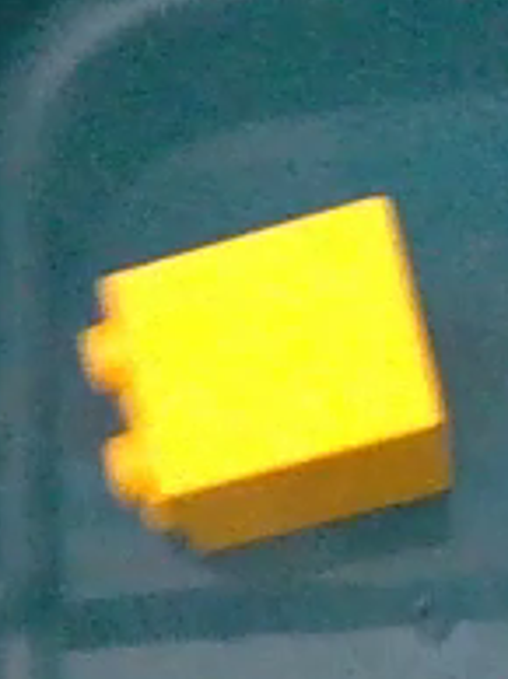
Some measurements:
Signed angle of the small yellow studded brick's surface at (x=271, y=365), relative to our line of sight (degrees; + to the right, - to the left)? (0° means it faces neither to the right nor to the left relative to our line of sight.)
-9

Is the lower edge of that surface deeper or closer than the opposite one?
Closer.

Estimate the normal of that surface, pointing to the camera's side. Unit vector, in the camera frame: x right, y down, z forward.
x=-0.16, y=-0.33, z=-0.93

